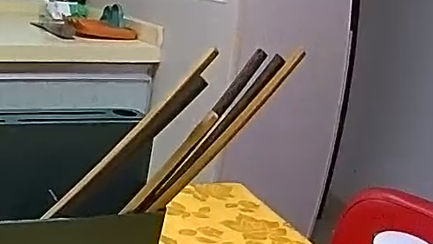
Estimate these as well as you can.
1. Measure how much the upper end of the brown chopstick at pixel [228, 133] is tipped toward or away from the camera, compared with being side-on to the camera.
0 deg
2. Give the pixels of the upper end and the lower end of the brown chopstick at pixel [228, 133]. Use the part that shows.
[302, 49] and [148, 213]
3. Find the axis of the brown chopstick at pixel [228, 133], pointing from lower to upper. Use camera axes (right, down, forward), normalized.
(0.71, -0.70, 0.00)
